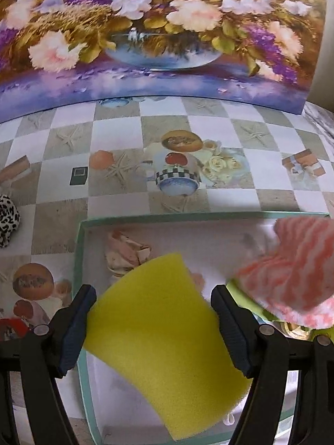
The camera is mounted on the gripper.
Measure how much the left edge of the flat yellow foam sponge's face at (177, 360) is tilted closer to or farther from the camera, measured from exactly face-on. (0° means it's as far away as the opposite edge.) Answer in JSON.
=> {"direction": "closer", "degrees": 11}
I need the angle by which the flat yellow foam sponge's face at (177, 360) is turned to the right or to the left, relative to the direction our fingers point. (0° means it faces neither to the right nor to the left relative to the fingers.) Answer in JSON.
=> {"direction": "right", "degrees": 4}
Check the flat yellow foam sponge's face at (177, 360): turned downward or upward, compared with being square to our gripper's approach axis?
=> up
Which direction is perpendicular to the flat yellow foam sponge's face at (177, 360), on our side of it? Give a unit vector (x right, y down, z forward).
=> [0.13, -0.46, -0.88]
